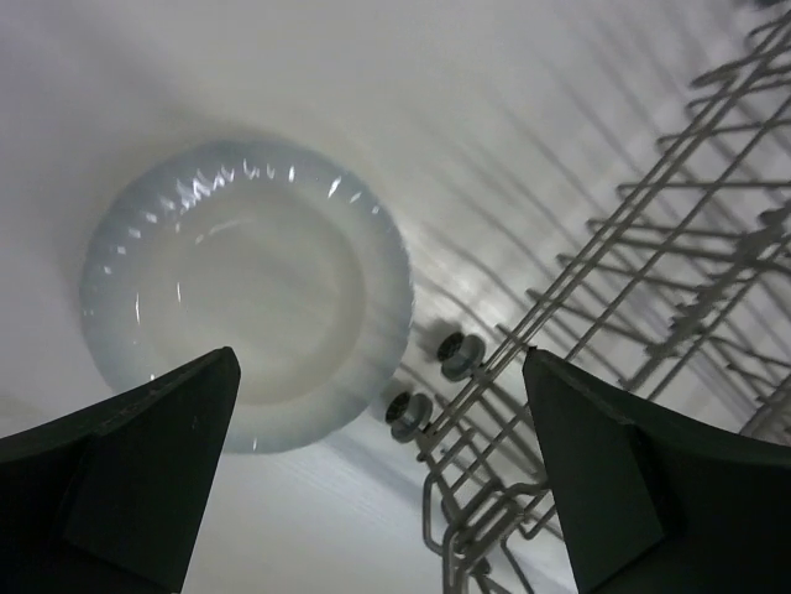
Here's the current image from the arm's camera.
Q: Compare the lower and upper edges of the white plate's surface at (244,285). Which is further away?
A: the lower edge
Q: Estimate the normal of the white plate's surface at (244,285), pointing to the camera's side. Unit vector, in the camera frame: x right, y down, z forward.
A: (0.20, 0.20, -0.96)
